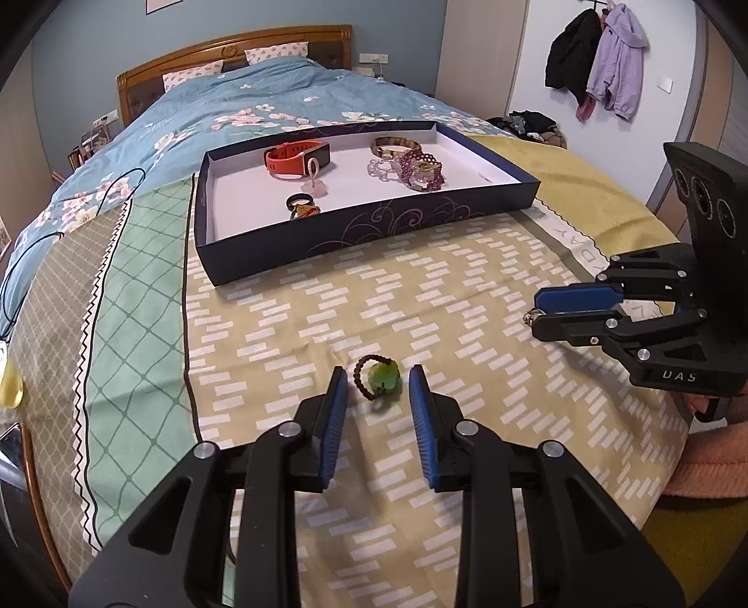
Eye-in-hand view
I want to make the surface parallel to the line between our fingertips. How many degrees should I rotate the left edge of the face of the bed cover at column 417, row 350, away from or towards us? turn it 3° away from us
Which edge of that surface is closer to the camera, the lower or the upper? lower
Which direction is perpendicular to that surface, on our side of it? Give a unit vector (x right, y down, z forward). [0.06, -0.64, -0.77]
